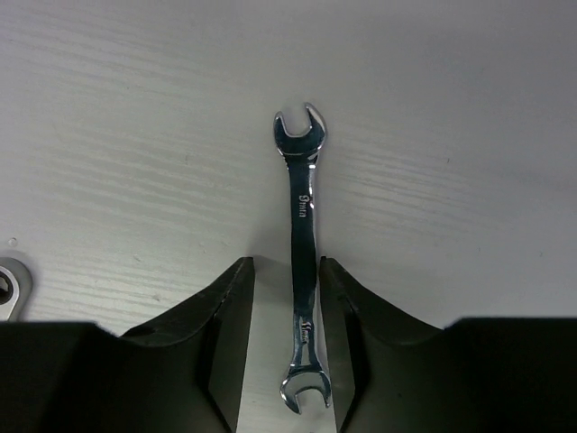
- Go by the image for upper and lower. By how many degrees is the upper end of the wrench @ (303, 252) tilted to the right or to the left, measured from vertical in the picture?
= 2° left
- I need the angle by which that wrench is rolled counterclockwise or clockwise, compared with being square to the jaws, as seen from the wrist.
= 2° CCW
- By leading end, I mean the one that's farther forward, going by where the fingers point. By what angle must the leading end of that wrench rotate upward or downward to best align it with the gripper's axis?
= turn it 54° down
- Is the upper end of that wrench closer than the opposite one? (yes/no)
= yes
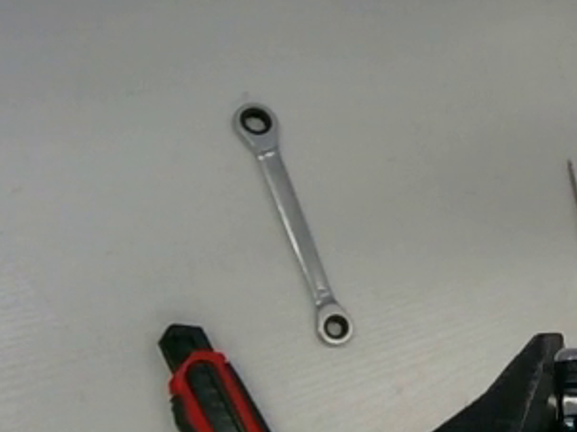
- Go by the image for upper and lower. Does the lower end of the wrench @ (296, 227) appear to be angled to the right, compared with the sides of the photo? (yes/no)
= yes
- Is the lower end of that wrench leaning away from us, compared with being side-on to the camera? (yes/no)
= no
